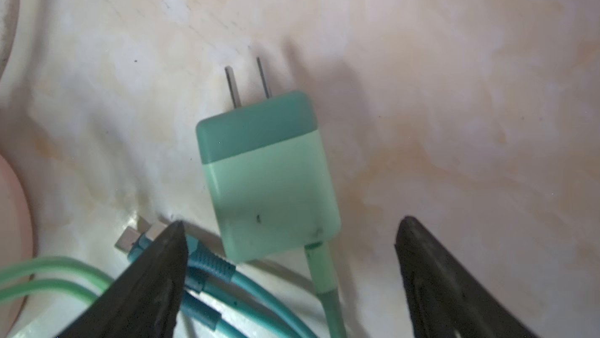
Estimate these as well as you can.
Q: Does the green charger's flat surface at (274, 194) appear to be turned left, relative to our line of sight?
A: yes
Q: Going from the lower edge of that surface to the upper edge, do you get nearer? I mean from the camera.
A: yes
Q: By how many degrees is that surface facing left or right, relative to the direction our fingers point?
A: left by 9°
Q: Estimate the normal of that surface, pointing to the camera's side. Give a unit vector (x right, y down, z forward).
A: x=-0.10, y=0.28, z=-0.96
